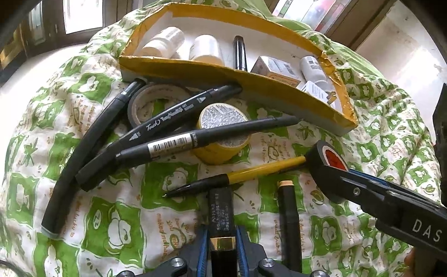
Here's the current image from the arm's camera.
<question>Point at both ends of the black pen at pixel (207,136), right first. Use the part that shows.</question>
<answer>(300,119) and (116,163)</answer>
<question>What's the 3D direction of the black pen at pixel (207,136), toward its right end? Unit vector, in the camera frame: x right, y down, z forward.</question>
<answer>[0.84, -0.21, 0.50]</answer>
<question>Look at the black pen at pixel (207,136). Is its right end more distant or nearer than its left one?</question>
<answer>More distant</answer>
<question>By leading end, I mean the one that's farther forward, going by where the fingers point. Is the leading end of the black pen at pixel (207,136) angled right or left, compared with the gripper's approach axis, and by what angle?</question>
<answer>60° right</answer>
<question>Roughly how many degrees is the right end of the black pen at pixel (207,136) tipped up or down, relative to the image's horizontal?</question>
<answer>14° up</answer>
